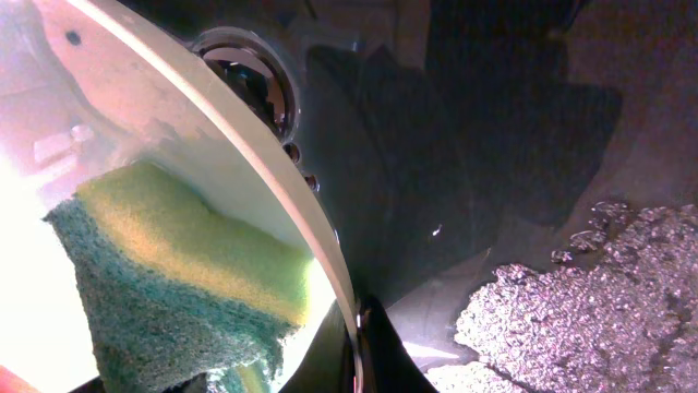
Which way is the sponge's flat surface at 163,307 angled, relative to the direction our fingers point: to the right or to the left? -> Right.
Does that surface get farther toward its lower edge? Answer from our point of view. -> Yes.
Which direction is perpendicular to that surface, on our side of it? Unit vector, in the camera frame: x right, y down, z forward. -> [0.16, 0.21, -0.96]
